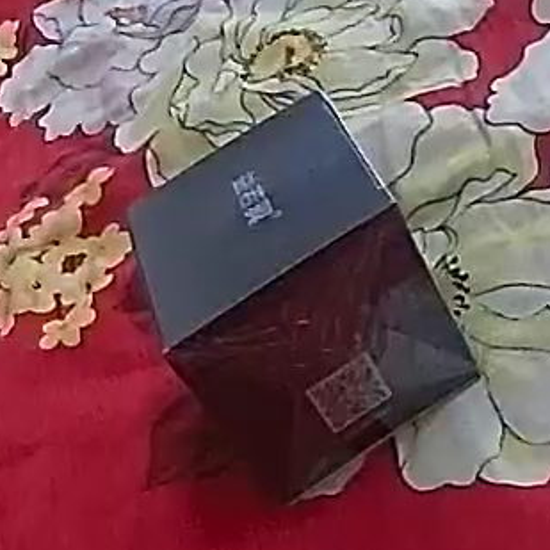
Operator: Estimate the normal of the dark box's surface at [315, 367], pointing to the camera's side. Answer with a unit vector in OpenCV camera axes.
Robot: (0.27, 0.52, -0.81)
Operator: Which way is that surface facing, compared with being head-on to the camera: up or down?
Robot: down
